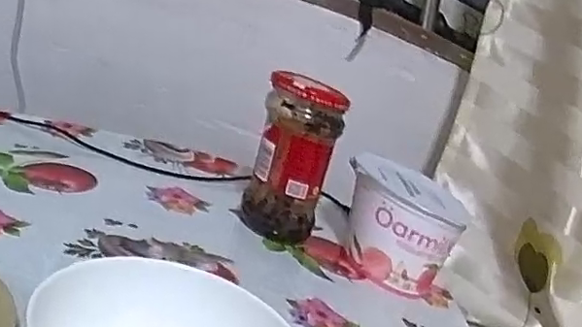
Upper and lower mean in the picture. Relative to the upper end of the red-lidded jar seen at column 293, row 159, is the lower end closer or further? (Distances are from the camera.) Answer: further
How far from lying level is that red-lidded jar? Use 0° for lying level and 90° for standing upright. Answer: 88°
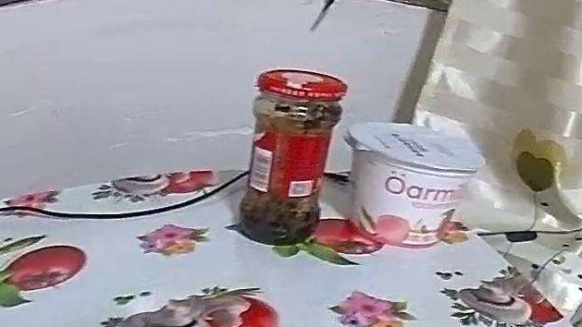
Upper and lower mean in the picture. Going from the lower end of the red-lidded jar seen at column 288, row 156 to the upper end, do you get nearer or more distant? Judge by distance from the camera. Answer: nearer
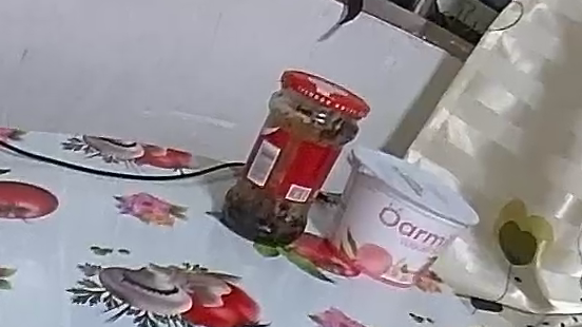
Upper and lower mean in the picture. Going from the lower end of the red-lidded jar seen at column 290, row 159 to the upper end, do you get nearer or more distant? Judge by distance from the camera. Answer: nearer
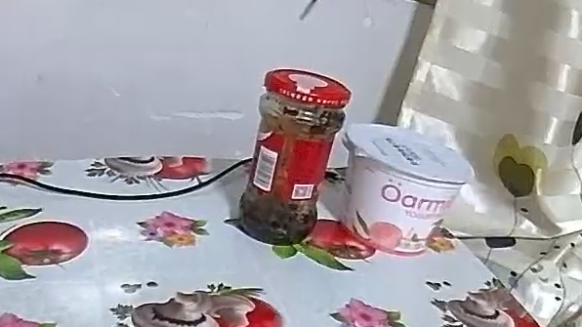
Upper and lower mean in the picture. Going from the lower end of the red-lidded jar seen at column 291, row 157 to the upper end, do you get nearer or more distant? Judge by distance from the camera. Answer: nearer
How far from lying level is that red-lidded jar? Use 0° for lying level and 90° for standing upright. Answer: 89°
